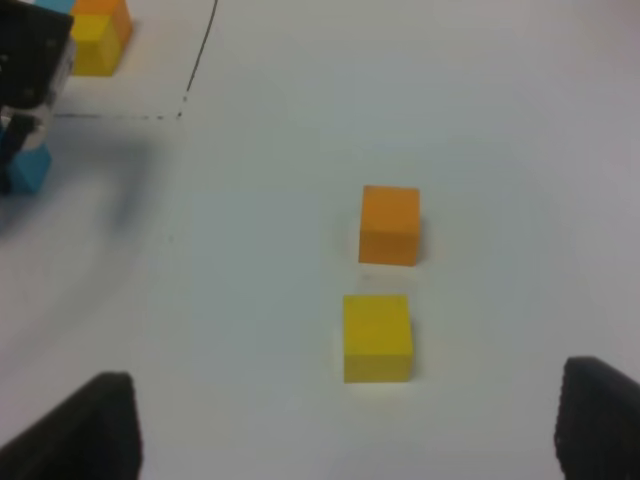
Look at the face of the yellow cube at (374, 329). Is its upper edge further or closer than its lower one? further
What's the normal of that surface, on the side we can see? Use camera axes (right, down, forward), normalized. x=-0.03, y=-0.62, z=-0.79
